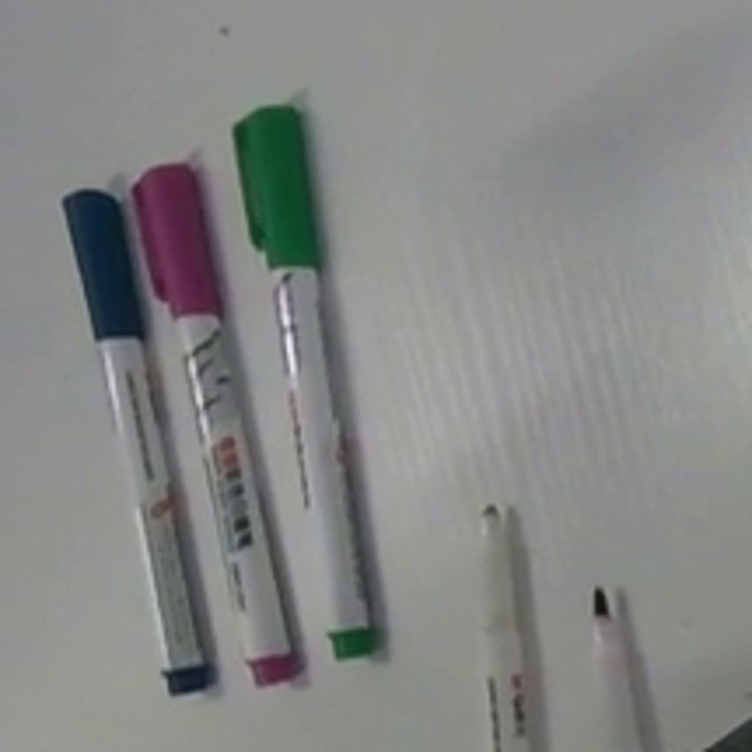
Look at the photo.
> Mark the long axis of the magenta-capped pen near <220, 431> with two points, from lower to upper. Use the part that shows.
<278, 682> and <160, 166>
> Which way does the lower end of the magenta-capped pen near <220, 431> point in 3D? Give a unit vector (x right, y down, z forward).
x=0.18, y=0.96, z=-0.23
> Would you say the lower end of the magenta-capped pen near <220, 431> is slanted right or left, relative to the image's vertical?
right
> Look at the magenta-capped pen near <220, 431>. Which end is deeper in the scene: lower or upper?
upper
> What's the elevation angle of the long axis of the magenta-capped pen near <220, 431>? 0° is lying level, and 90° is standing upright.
0 deg
